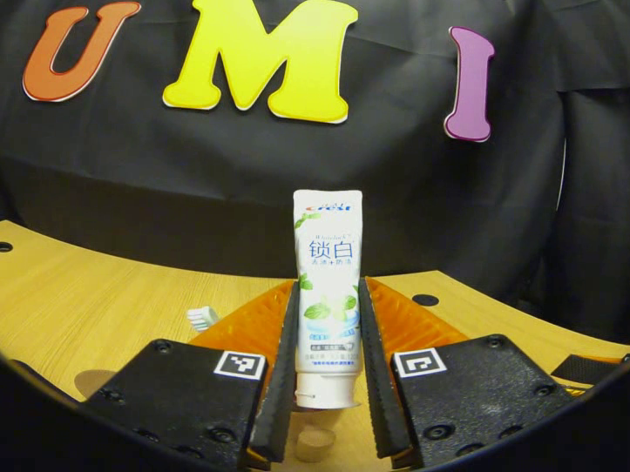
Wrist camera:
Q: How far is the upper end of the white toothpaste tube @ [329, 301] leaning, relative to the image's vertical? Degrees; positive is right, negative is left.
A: 0
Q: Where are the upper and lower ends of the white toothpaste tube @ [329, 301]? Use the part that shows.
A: [330, 190] and [328, 408]
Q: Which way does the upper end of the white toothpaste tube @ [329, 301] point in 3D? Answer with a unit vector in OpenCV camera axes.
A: [0.02, -0.98, 0.20]
